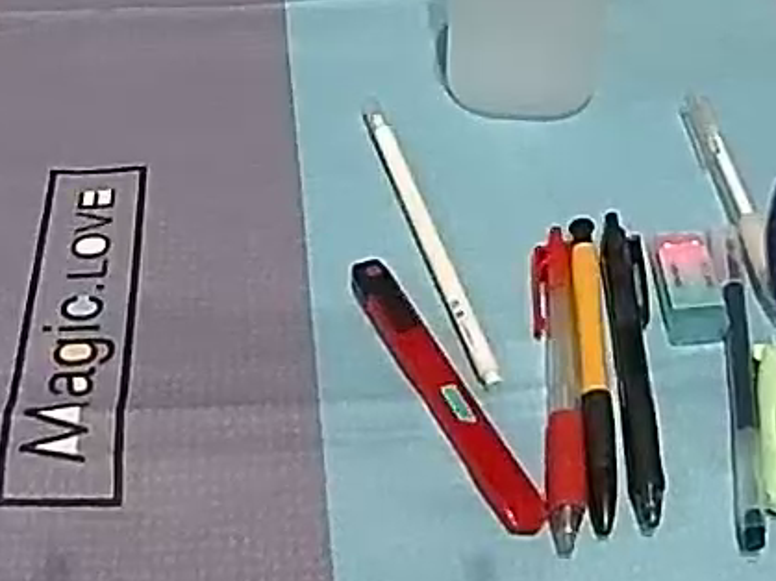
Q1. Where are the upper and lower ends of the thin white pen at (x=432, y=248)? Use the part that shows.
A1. (x=371, y=108) and (x=494, y=387)

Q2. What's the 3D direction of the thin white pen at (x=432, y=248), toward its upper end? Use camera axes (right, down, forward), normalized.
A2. (-0.28, -0.73, 0.63)

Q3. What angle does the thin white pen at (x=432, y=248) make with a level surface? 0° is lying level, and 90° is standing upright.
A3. 1°

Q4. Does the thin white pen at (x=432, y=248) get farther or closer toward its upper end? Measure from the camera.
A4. farther

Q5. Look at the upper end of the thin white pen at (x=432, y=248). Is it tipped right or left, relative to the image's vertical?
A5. left

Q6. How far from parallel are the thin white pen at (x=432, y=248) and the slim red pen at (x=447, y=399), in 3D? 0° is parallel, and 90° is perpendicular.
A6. 10°

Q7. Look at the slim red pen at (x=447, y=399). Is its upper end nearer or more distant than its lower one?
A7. more distant

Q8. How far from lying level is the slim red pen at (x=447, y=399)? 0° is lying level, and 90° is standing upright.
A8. 1°

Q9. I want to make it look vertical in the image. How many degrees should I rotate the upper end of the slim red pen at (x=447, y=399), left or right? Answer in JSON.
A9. {"turn": "right", "degrees": 34}

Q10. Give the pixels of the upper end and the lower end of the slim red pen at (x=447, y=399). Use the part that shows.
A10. (x=357, y=262) and (x=538, y=534)

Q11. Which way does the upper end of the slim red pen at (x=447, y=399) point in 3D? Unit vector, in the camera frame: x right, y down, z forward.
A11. (-0.44, -0.69, 0.58)

